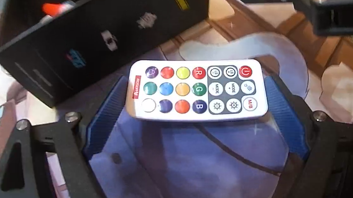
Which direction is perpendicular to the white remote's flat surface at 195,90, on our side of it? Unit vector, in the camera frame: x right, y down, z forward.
(-0.07, -0.27, -0.96)
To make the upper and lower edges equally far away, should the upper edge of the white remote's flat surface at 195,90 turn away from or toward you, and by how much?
Turn it 18 deg toward me.
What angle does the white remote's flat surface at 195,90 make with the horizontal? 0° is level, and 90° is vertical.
8 deg.
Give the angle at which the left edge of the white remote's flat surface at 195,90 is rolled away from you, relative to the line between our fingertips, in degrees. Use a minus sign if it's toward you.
-1
